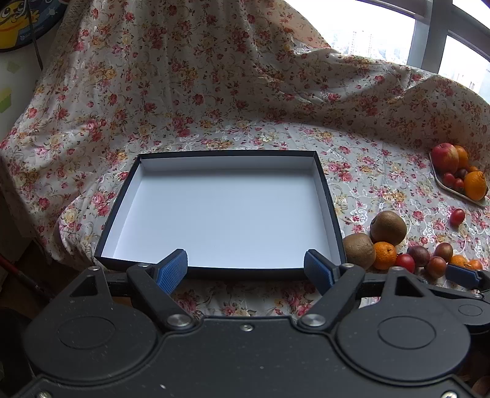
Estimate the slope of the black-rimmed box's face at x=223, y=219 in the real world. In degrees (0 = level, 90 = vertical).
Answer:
1 degree
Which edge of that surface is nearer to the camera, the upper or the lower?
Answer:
lower
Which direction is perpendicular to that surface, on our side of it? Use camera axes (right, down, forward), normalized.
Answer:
x=-0.03, y=-0.65, z=-0.76
